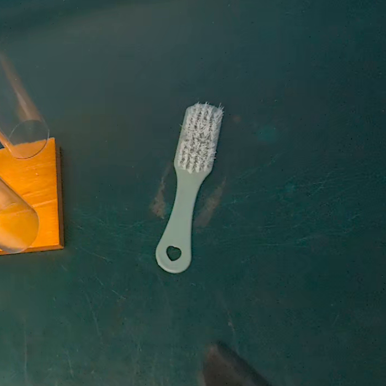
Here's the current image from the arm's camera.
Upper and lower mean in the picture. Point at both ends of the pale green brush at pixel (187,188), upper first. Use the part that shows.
(205,103) and (169,272)

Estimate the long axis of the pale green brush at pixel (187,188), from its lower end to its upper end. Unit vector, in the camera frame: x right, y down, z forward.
[0.21, -0.95, 0.21]

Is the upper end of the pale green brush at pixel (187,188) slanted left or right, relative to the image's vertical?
Right.

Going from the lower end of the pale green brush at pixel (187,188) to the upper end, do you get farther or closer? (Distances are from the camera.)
Farther.

